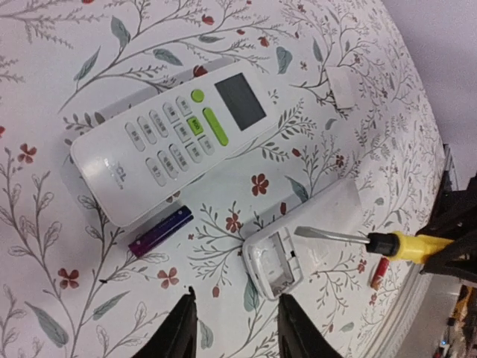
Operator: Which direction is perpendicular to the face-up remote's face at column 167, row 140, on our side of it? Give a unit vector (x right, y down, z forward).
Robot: x=0.52, y=-0.08, z=-0.85
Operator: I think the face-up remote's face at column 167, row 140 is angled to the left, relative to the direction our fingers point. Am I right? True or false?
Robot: false
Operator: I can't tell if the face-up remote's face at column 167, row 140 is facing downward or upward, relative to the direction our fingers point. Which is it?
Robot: up
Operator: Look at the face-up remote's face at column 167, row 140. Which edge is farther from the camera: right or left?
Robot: right
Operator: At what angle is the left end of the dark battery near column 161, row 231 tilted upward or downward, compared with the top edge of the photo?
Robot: 37 deg down
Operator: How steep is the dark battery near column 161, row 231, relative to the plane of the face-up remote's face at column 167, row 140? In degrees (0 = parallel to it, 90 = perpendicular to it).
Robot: 3 deg
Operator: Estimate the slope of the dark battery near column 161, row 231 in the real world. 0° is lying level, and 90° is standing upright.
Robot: 3 deg
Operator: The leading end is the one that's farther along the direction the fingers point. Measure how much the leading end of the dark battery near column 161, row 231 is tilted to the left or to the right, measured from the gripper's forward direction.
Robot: 44 deg right
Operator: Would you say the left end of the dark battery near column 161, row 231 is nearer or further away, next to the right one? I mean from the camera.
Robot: nearer
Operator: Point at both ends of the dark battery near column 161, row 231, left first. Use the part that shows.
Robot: column 132, row 253 and column 190, row 210
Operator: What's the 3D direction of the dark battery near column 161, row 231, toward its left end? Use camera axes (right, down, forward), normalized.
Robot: x=-0.68, y=0.53, z=-0.52
